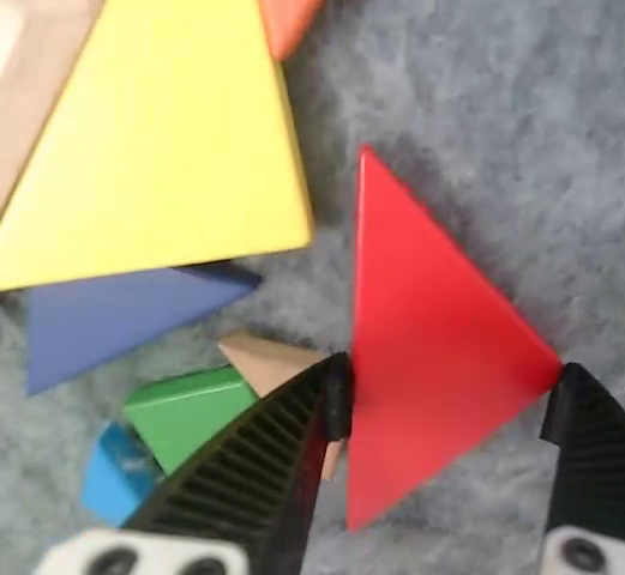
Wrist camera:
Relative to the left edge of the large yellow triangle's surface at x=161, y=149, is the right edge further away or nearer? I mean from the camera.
nearer
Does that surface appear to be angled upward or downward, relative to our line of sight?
down
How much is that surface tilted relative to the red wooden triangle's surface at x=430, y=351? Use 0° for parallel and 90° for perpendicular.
5 degrees
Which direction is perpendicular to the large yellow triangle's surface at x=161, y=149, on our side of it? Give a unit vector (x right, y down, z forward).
[-0.18, 0.44, -0.88]
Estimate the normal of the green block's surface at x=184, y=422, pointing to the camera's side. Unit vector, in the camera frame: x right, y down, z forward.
[-0.15, 0.49, -0.86]
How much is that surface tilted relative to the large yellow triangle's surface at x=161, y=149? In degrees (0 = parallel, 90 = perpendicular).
4 degrees
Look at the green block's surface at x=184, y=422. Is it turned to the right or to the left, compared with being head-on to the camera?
left
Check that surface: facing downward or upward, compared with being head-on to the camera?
down
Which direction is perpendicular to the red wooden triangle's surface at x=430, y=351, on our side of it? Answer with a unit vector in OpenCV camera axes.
[-0.11, 0.48, -0.87]
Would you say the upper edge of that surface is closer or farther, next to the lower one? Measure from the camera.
closer
